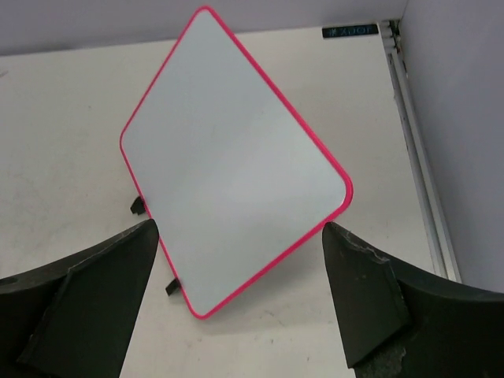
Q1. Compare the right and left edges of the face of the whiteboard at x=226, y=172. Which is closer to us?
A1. Right.

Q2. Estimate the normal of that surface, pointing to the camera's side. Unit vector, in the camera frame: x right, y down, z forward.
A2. [-0.61, -0.04, -0.79]

